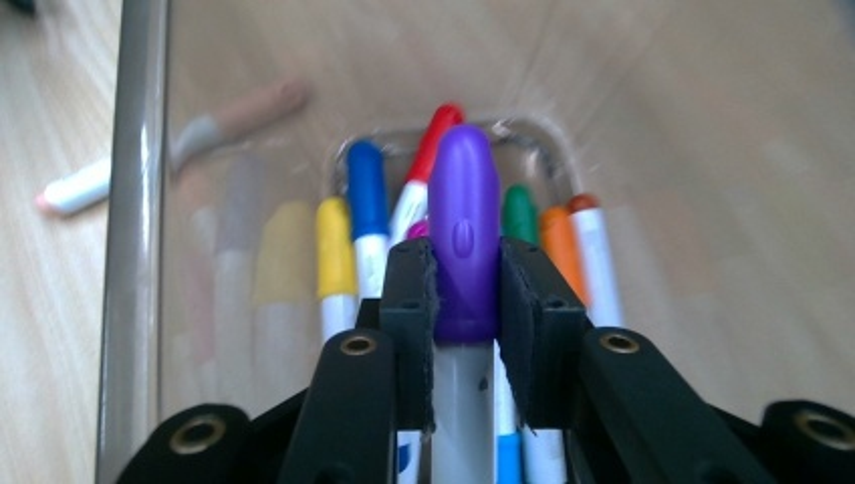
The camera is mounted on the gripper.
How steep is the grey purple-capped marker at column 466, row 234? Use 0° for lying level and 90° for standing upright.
7 degrees
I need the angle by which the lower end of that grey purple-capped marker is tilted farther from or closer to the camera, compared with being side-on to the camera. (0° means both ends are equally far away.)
Closer to the camera by 24 degrees
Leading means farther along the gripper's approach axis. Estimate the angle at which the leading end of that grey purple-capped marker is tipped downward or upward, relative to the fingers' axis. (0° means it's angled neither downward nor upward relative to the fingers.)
Upward by 50 degrees
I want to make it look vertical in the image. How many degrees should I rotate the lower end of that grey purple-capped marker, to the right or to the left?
Turn it to the left by 1 degree
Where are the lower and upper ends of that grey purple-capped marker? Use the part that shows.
column 467, row 342 and column 464, row 125
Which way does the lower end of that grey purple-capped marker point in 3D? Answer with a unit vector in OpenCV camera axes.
x=-0.02, y=0.93, z=-0.37
